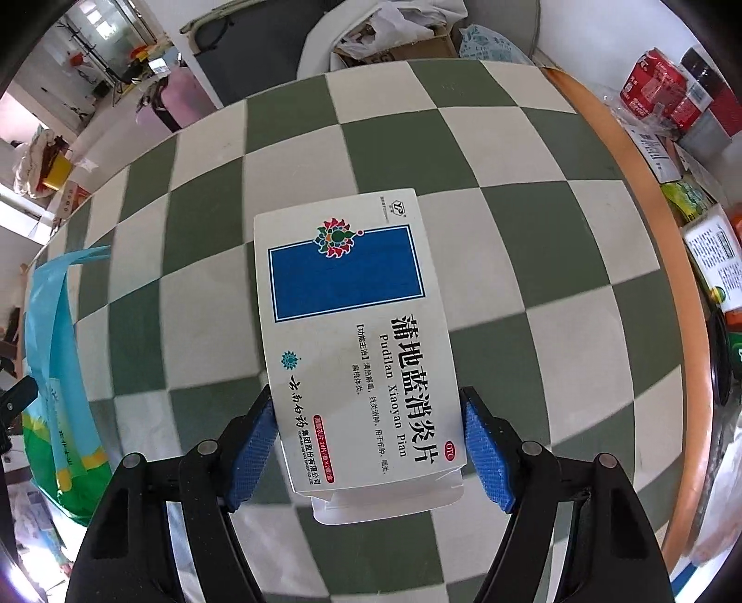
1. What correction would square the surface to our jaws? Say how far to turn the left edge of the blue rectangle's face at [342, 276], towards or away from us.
turn it towards us by 1 degree
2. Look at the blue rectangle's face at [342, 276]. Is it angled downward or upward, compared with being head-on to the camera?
up
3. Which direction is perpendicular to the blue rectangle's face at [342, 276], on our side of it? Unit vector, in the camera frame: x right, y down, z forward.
x=-0.01, y=-0.25, z=-0.97
